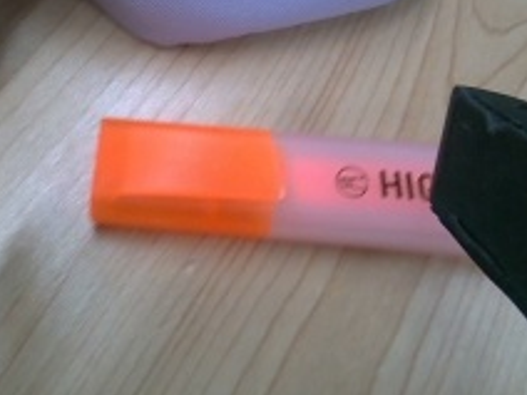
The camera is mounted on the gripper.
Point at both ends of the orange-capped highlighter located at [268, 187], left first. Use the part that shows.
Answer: [95, 169] and [463, 206]
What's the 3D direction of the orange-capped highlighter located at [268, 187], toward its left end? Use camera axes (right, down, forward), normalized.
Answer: [-0.97, -0.09, -0.23]
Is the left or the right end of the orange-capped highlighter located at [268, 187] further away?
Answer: Right.
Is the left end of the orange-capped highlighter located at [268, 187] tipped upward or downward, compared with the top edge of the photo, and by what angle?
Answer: Up by 6 deg.
